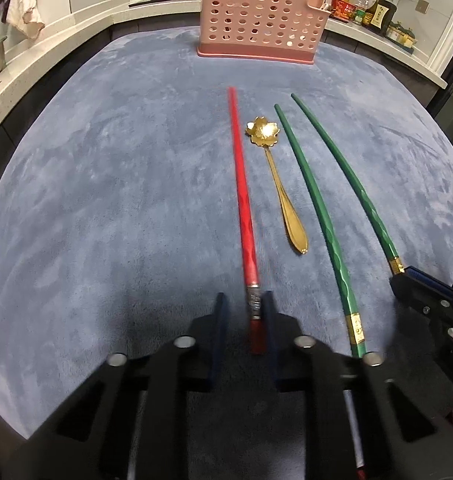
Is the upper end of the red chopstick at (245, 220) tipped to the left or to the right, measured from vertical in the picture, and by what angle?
6° left.

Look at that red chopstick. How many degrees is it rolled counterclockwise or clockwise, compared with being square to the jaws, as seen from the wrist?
7° CCW.

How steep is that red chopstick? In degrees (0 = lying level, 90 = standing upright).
0°.

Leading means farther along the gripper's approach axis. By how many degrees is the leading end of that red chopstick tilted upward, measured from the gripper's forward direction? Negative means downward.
53

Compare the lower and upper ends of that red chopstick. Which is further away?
Upper.

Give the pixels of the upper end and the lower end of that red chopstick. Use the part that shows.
(231, 87) and (259, 353)

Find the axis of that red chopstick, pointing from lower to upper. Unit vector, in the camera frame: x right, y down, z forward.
(-0.06, -0.92, 0.38)

